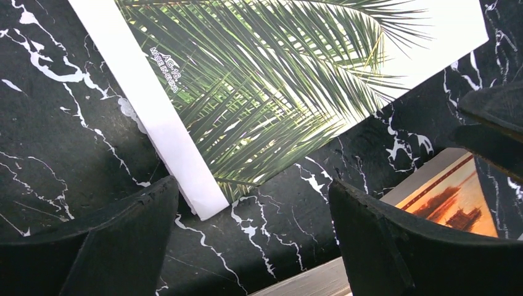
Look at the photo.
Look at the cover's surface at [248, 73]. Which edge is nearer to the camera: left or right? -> the left edge
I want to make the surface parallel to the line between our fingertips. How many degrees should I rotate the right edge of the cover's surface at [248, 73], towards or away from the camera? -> turn it towards the camera by 18°
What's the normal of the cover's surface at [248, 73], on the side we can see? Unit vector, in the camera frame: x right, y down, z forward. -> [0.33, 0.07, -0.94]
